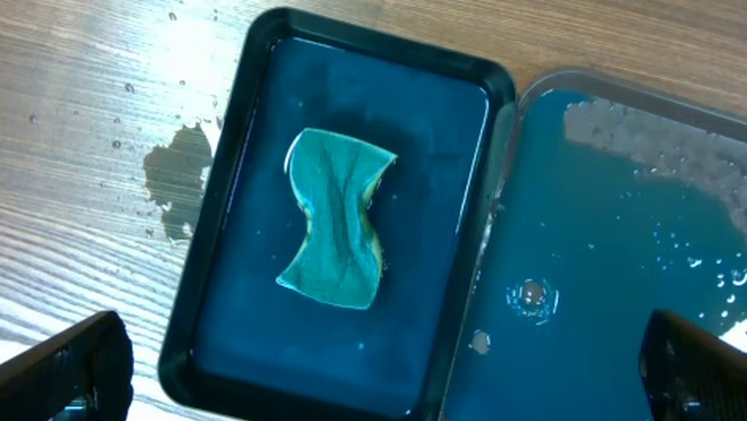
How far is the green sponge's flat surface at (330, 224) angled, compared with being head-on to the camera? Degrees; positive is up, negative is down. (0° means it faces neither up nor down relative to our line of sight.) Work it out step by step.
Normal (right, down, forward): x=0.03, y=0.07, z=-1.00
Result: -6
